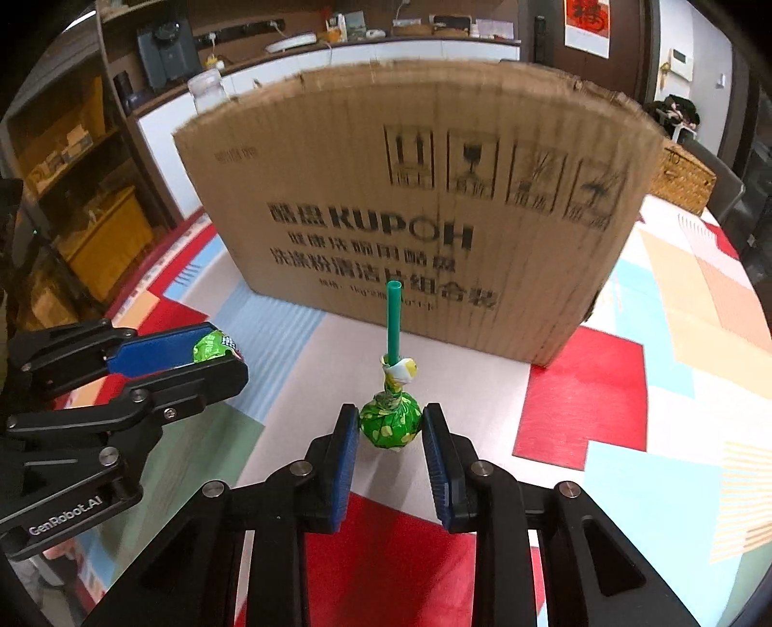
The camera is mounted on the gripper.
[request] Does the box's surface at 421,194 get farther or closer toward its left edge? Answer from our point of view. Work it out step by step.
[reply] Normal (right, down, forward): x=-0.37, y=0.77, z=-0.52
Result: Farther.
